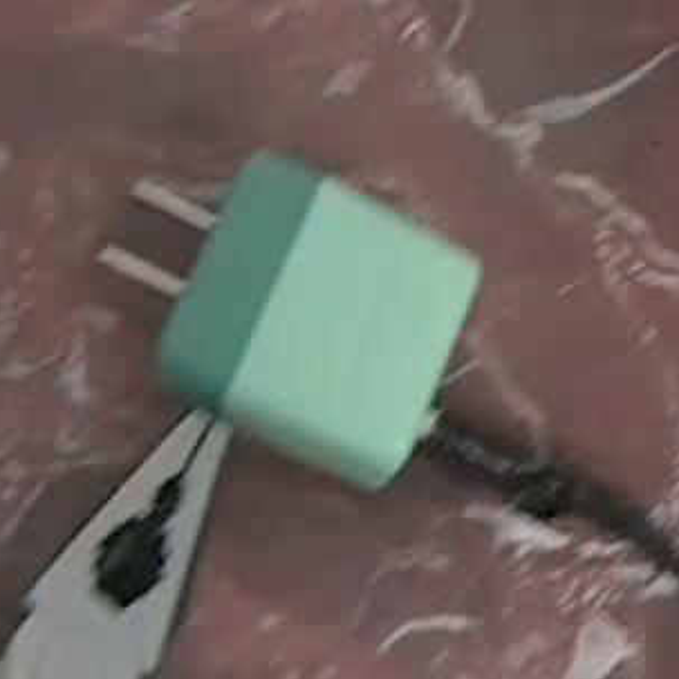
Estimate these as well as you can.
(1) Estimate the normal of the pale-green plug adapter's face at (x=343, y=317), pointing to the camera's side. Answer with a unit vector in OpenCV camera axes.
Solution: (0.13, -0.27, -0.95)
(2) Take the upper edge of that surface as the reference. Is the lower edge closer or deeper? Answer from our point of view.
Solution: closer
